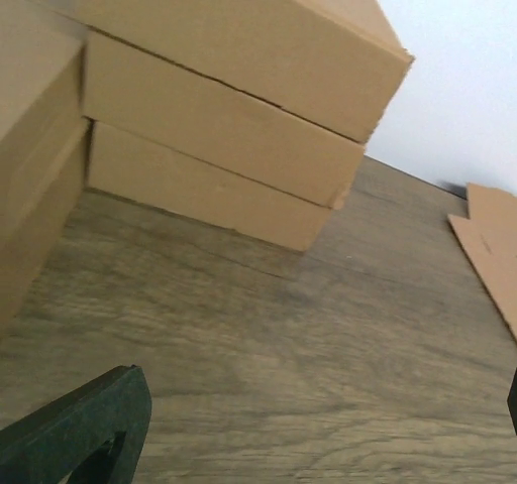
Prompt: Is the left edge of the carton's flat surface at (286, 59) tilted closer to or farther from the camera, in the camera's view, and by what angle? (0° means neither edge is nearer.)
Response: Farther by 4 deg.

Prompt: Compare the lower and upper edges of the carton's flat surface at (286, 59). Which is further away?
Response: Lower.

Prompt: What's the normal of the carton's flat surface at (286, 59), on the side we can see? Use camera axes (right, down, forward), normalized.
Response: (-0.10, 0.72, -0.68)

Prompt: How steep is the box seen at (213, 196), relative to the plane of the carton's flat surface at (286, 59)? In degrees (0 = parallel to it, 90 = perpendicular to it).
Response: 1 deg.

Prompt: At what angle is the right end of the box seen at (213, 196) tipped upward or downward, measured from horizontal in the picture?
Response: Down by 20 deg.

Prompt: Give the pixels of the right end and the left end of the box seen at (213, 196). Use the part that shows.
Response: (322, 235) and (85, 150)

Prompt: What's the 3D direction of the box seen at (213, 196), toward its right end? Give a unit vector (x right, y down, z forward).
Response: (0.92, 0.31, 0.23)

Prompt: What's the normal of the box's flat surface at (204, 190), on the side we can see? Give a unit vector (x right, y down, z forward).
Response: (-0.08, 0.74, -0.67)

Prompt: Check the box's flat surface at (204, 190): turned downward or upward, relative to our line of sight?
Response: Down.

